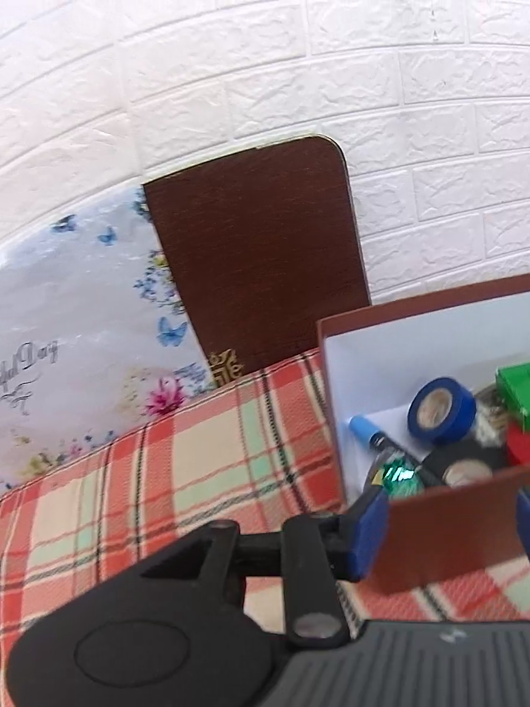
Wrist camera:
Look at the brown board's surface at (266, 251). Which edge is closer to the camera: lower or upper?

The upper edge

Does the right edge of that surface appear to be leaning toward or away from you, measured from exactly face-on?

Away from me

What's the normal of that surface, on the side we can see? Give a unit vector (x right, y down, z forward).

x=0.16, y=0.39, z=-0.91

